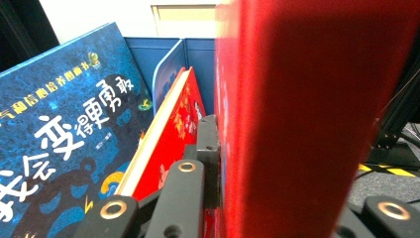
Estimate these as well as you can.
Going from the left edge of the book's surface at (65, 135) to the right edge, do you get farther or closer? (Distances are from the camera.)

farther

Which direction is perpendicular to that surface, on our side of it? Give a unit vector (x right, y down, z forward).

[0.93, -0.01, -0.37]

